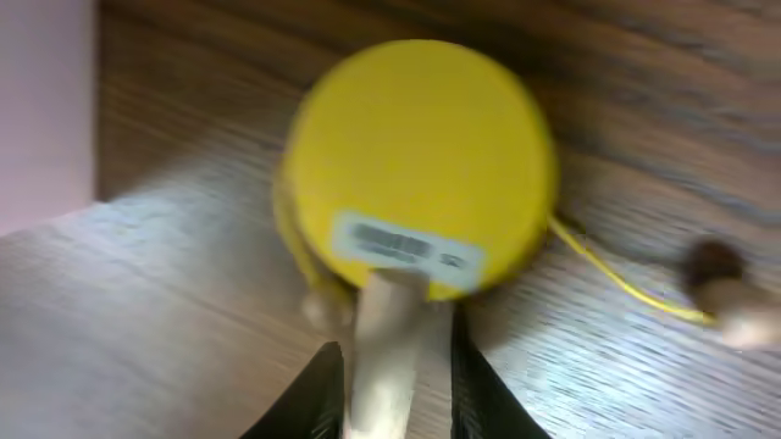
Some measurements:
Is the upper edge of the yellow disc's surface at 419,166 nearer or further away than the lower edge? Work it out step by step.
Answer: Normal (right, down, forward): (-0.14, 0.28, -0.95)
Result: Nearer.
